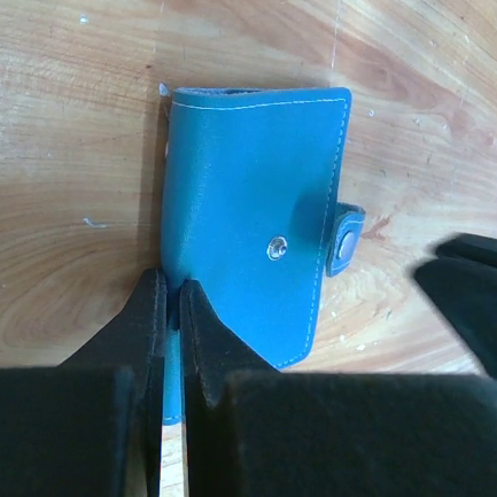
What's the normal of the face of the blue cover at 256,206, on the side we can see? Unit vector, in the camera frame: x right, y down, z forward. x=0.70, y=0.37, z=-0.61
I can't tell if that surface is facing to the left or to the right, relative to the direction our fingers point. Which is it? to the right
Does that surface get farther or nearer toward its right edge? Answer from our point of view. farther
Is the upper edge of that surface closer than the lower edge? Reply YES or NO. YES
